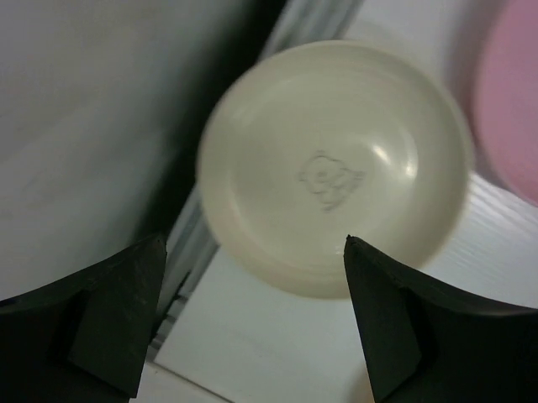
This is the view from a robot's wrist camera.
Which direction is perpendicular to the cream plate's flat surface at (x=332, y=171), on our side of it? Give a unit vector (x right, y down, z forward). (-0.11, 0.32, -0.94)
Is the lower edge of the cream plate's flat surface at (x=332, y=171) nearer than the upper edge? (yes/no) No.
